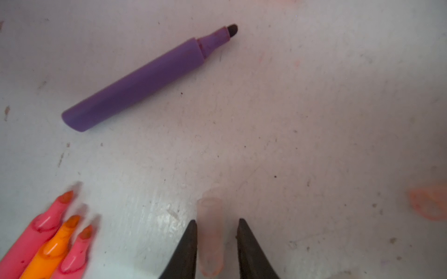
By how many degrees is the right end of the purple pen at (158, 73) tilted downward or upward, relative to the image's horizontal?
30° up
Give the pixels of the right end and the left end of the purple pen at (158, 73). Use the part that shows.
(237, 28) and (67, 125)
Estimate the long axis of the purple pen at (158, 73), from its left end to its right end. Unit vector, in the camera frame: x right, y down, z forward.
x=0.89, y=-0.46, z=0.02
